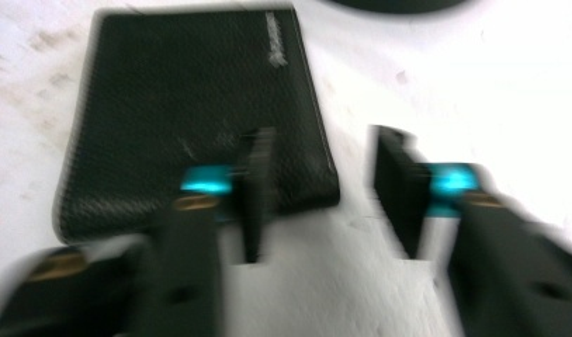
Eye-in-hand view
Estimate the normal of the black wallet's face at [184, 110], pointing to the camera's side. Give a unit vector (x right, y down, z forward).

(0.03, -0.44, -0.90)

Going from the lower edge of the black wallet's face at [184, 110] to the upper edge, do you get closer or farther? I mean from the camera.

farther

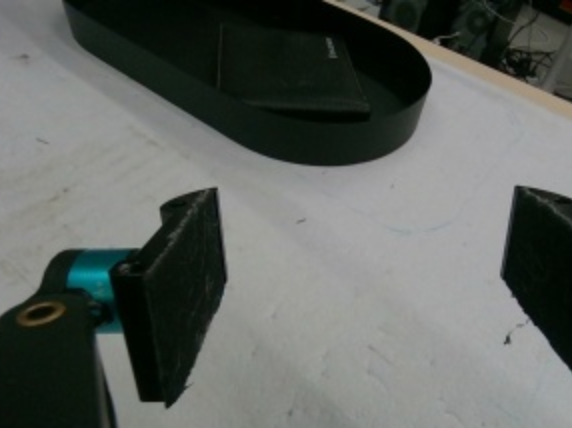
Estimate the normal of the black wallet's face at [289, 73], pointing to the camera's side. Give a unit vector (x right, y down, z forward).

(0.05, -0.70, -0.71)

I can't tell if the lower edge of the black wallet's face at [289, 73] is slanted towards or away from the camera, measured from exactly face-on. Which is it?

towards

